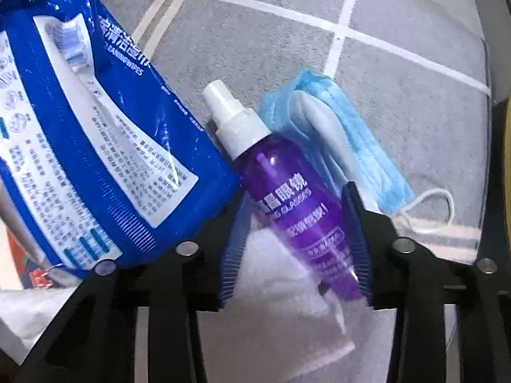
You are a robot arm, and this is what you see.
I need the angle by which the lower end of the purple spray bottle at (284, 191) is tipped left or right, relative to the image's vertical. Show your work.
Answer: Ends: lower (362, 295); upper (212, 82)
Result: right by 35 degrees
